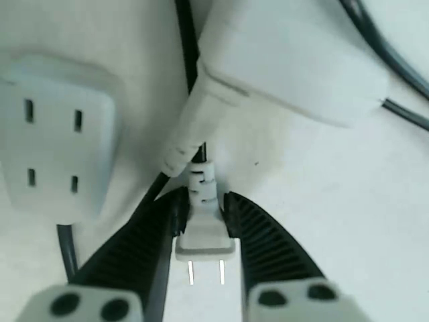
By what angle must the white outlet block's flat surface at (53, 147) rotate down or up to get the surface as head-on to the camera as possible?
Turn it up by 27 deg.

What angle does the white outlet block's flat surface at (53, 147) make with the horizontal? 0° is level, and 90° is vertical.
3 deg.

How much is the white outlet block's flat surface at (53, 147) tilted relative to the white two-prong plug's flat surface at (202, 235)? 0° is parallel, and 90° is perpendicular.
37 deg.

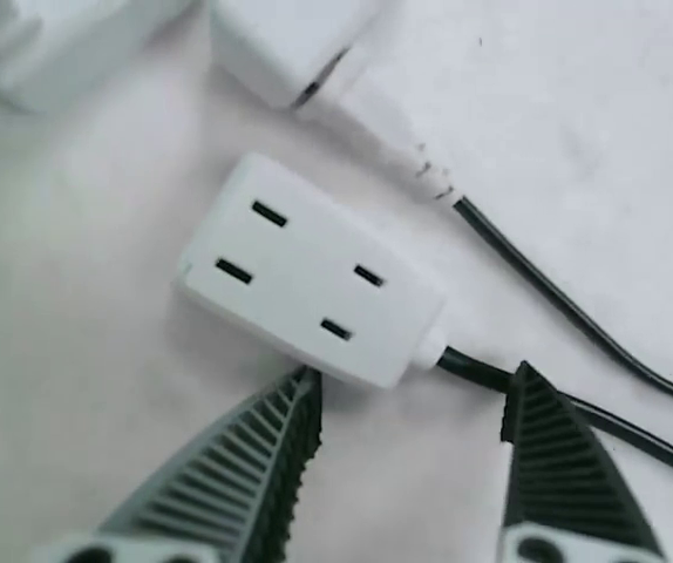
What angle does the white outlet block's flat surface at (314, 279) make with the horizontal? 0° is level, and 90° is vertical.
2 deg.

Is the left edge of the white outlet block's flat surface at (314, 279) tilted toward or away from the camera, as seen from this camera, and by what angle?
Toward by 3 deg.

